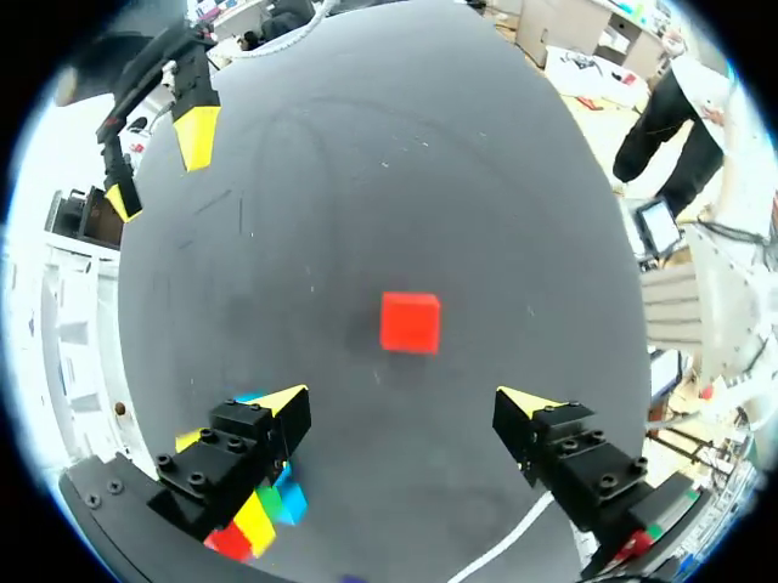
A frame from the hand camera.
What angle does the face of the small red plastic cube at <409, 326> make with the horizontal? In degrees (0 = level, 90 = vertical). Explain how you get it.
Normal (right, down, forward): x=-0.16, y=-0.07, z=-0.98
Up: x=-0.15, y=-0.09, z=-0.98
Result: 2 deg
